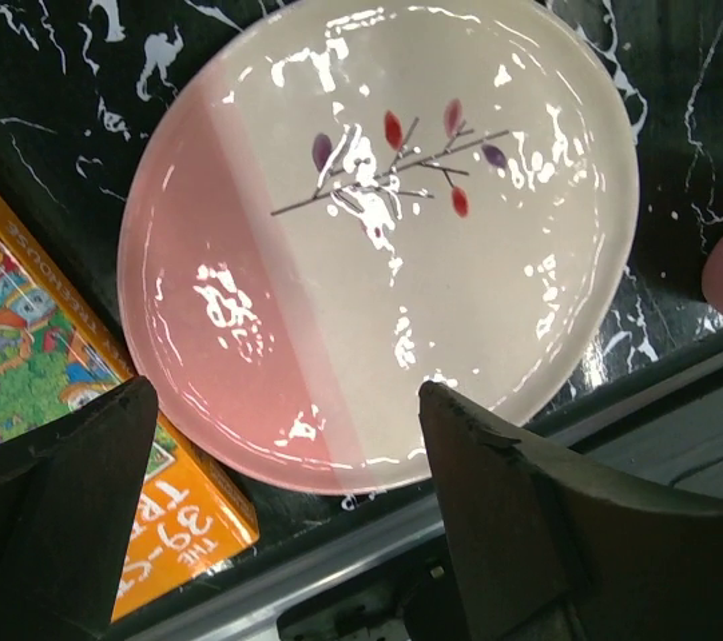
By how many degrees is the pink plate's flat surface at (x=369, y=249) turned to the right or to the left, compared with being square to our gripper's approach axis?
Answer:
14 degrees to the right
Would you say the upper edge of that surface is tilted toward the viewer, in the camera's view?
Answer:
Yep
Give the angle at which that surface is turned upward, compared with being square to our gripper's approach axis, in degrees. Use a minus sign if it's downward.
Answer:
22
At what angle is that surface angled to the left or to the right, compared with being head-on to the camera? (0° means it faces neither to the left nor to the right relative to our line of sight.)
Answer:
21 degrees to the right
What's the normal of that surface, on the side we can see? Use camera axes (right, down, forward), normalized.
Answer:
(0.32, 0.45, -0.83)
